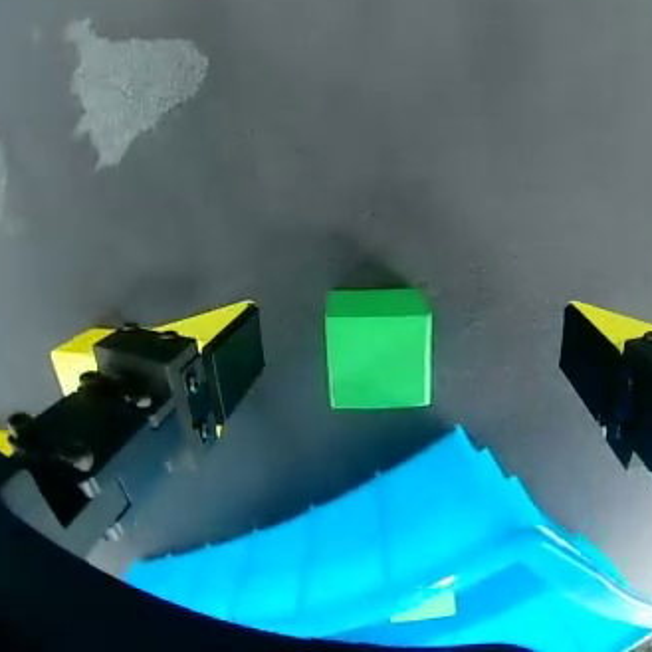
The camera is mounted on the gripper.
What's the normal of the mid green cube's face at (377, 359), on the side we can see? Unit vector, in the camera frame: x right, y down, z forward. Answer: (-0.10, 0.33, -0.94)
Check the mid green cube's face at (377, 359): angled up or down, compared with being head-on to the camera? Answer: down
